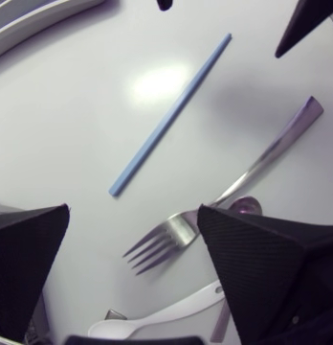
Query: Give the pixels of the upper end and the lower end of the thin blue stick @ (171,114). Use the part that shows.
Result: (230,34) and (111,195)
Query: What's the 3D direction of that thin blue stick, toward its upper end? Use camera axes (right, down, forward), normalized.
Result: x=0.60, y=-0.80, z=-0.02
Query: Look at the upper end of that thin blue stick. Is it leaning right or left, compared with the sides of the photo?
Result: Right.
